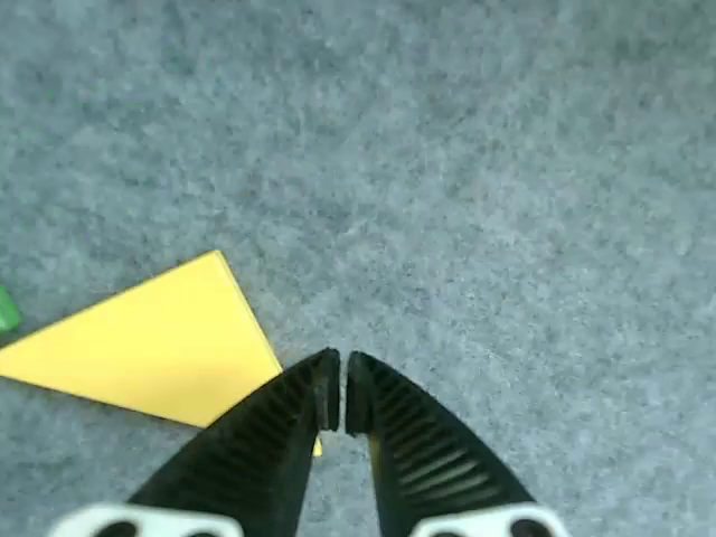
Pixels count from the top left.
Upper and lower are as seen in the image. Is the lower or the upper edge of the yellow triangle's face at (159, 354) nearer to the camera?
The upper edge.

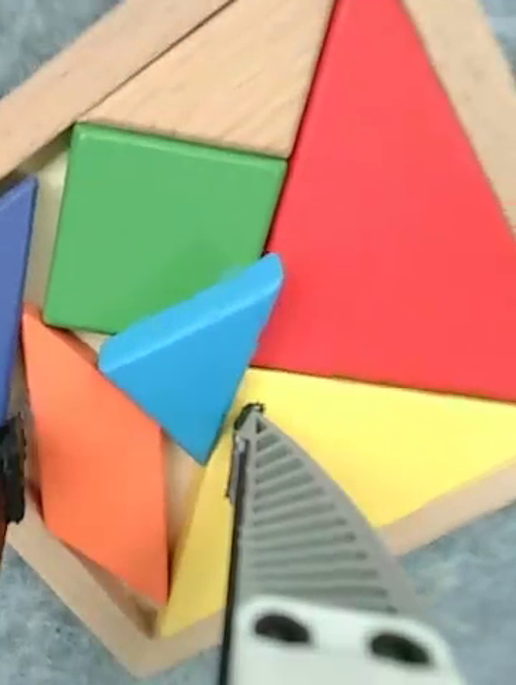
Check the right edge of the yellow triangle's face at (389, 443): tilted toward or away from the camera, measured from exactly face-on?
Away from the camera.

